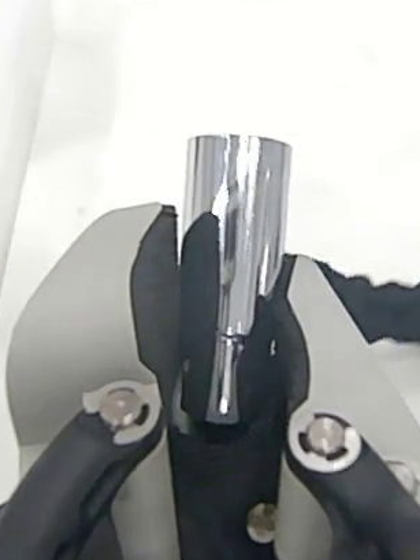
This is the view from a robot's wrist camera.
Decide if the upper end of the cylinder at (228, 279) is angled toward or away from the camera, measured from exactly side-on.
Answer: away
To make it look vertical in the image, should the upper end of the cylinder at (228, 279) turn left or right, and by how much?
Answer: turn it left by 3°
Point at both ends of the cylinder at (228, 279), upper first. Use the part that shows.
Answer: (236, 135) and (219, 424)
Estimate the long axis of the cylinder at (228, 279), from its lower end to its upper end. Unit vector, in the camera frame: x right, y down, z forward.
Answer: x=0.06, y=-0.98, z=0.17
